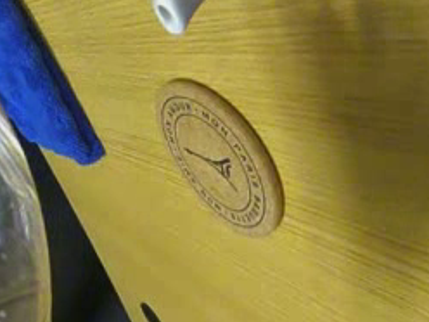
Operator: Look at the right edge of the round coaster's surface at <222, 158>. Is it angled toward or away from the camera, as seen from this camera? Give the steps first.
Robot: Normal (right, down, forward): x=-0.71, y=0.53, z=-0.46
Result: toward
